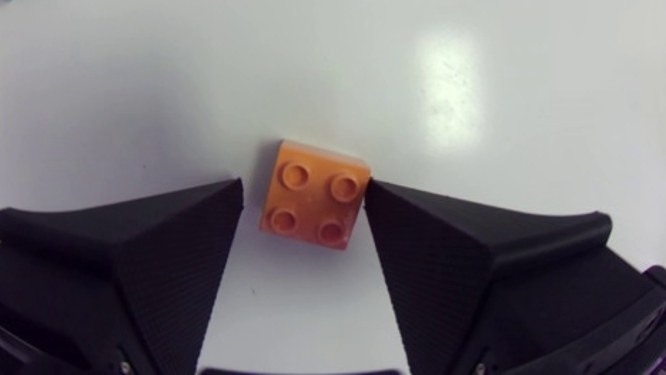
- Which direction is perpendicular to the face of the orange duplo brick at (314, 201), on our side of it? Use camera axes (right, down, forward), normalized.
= [0.17, 0.26, -0.95]
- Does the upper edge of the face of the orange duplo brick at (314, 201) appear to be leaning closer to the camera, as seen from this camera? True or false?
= True
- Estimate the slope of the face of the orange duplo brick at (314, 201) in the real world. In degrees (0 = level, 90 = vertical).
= 5 degrees
